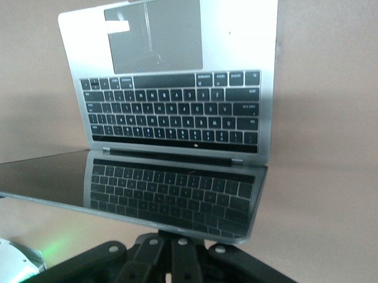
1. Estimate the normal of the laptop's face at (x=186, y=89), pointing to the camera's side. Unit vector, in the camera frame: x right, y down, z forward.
(-0.36, 0.34, -0.87)
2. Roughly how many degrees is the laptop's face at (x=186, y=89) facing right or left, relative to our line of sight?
left by 22 degrees
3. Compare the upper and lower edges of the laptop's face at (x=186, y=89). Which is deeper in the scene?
the lower edge
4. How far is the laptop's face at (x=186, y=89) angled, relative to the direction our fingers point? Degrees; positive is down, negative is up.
14
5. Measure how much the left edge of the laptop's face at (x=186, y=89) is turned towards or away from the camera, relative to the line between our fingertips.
away from the camera by 21 degrees
